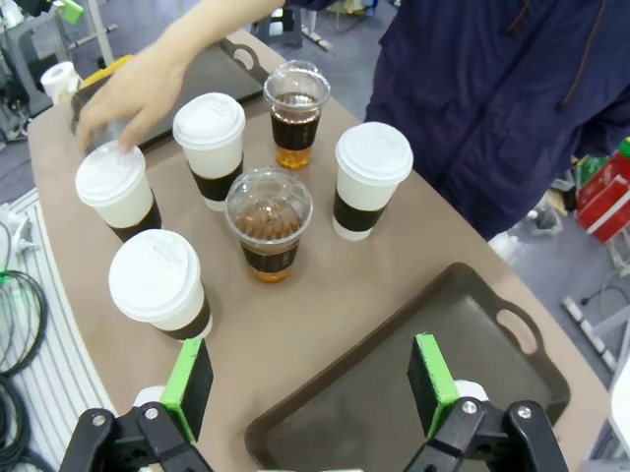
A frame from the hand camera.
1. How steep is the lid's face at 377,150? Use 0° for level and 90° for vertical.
5 deg.
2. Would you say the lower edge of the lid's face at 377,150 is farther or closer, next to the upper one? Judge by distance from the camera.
Closer.
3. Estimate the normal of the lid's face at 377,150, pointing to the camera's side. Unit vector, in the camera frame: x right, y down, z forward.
[0.02, -0.44, -0.90]
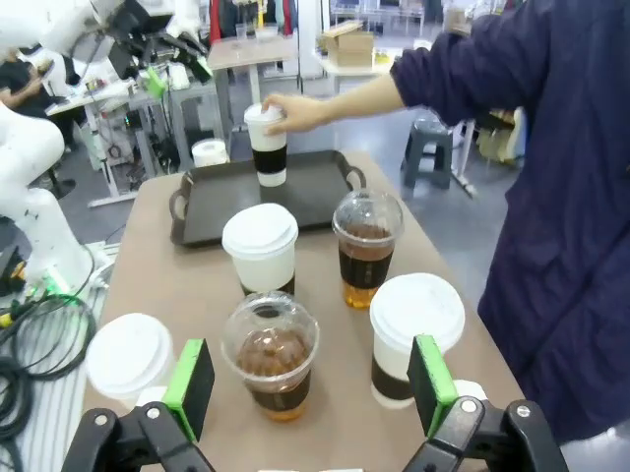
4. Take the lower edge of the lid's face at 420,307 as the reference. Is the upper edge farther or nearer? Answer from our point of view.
Farther.
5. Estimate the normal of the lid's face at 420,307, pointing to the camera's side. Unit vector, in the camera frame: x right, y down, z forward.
[-0.10, -0.75, -0.65]
